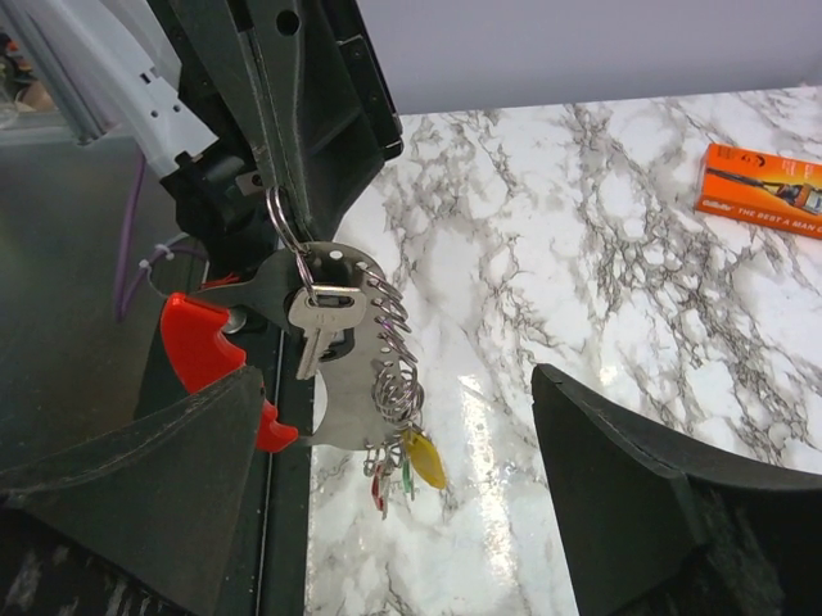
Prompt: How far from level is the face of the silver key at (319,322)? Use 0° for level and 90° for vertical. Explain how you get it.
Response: Normal (right, down, forward): x=0.21, y=0.65, z=-0.73
Up: x=-0.04, y=-0.59, z=-0.81
Result: 78 degrees

